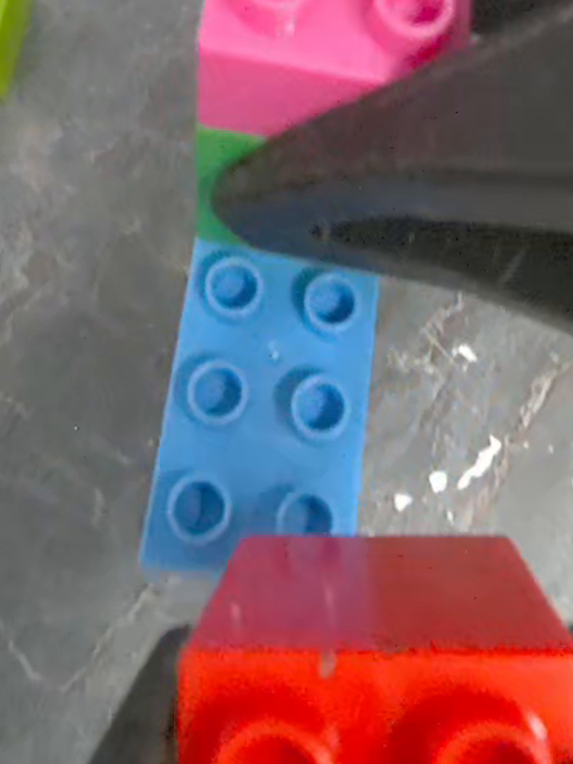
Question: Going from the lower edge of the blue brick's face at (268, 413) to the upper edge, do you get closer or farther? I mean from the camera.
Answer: farther

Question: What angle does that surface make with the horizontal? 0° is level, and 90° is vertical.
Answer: 4°

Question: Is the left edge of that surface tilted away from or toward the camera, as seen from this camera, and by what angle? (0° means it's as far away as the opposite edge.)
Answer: toward the camera by 1°

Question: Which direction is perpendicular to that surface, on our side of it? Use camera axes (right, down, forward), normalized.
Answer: [0.04, -0.18, -0.98]

